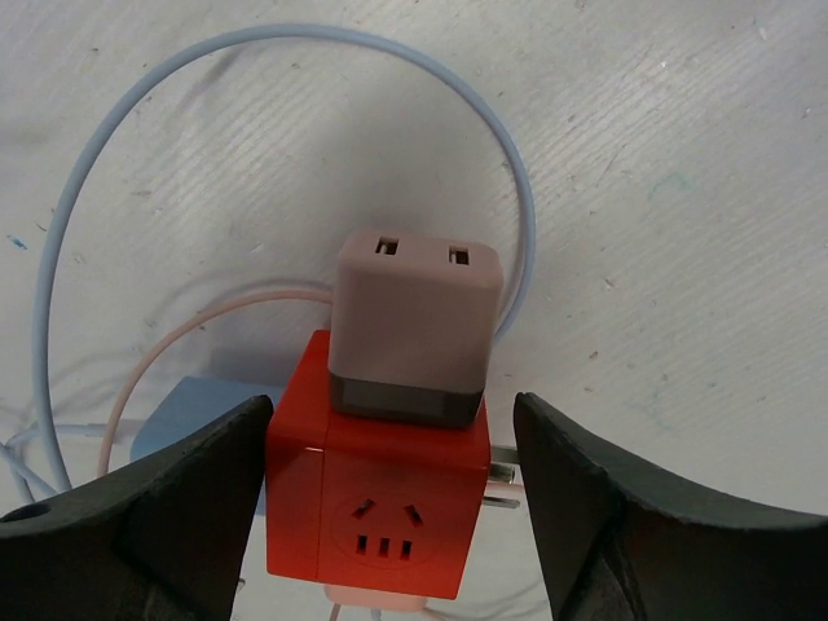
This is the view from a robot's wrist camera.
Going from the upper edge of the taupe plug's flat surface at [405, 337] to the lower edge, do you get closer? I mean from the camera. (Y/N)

N

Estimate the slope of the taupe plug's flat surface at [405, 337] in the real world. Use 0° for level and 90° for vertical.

7 degrees

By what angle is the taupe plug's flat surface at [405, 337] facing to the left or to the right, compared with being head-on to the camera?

Left by 4 degrees

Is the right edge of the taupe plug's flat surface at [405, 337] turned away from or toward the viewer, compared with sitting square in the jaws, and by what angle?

Toward by 2 degrees

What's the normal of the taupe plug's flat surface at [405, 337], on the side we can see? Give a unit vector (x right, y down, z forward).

[-0.05, 0.34, -0.94]

